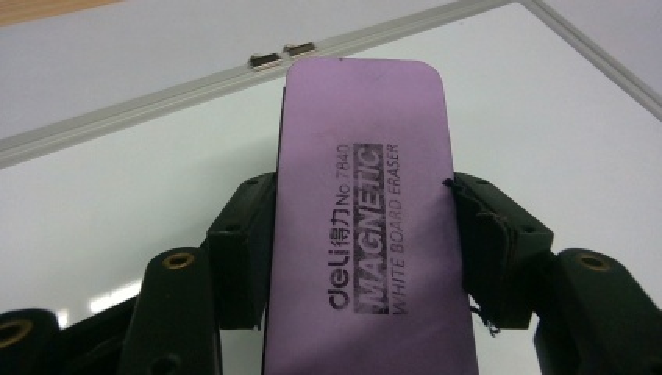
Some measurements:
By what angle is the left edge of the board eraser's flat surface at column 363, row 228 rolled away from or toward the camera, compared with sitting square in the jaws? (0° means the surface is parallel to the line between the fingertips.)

Toward the camera by 3°.

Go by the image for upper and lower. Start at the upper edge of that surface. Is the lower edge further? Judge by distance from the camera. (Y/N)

N

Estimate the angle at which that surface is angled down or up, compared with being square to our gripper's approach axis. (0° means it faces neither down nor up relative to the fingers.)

Up by 39°.

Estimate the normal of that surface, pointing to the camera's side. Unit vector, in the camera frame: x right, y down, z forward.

(0.05, -0.36, -0.93)

